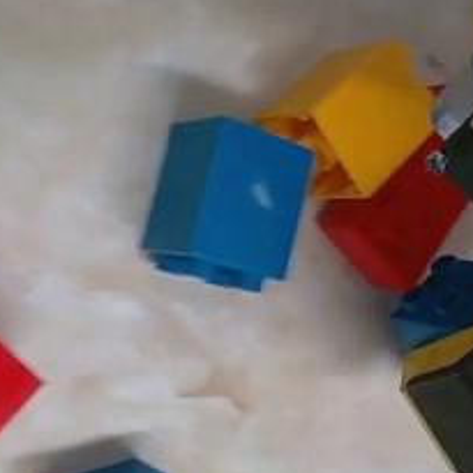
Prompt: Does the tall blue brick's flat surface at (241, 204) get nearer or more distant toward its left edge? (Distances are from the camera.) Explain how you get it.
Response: Normal (right, down, forward): [0.49, 0.04, -0.87]
Result: nearer

